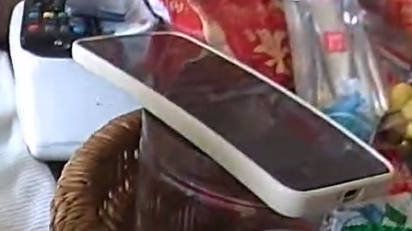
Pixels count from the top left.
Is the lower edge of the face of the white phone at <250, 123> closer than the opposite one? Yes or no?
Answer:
yes
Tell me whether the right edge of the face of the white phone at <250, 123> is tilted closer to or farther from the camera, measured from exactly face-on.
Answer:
farther
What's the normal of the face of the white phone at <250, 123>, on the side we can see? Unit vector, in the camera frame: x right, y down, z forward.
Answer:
(0.15, -0.90, -0.41)
